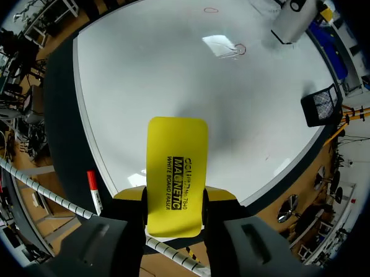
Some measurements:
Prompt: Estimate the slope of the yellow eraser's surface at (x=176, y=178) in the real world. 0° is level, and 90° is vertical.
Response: 6 degrees

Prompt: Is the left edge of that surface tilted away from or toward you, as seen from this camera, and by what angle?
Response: toward me by 3 degrees

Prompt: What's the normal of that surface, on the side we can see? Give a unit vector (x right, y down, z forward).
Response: [0.12, -0.09, -0.99]

